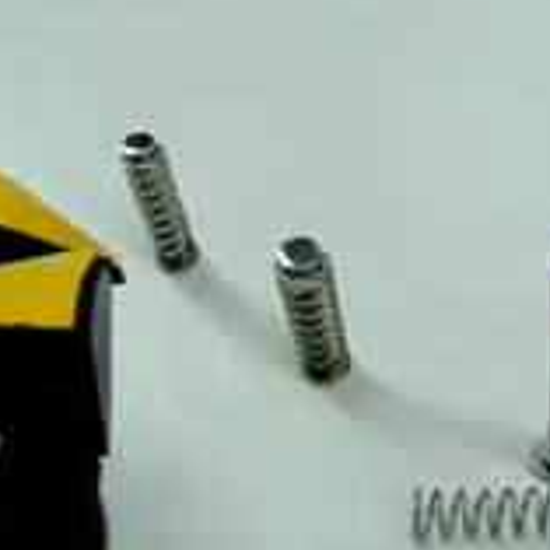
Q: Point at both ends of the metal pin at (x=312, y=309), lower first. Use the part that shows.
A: (x=332, y=379) and (x=293, y=237)
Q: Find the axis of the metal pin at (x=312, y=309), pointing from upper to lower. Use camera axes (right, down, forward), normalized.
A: [0.18, 0.65, 0.74]
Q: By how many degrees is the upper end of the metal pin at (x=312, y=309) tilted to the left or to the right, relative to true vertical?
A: 1 degree to the left
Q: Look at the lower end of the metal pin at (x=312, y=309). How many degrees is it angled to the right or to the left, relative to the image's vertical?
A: 15 degrees to the right
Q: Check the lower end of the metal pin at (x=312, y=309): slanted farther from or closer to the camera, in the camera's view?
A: farther from the camera
